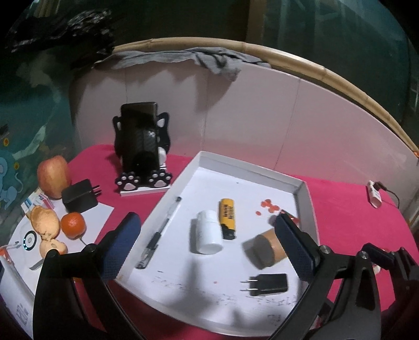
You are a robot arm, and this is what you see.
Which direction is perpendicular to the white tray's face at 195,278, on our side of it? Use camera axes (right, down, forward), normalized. [0.13, -0.80, -0.59]
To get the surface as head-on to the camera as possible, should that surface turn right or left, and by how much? Turn it 4° left.
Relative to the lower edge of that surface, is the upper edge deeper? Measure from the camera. Yes.
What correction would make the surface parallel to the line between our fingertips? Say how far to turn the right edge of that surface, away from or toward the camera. Turn it 6° toward the camera.
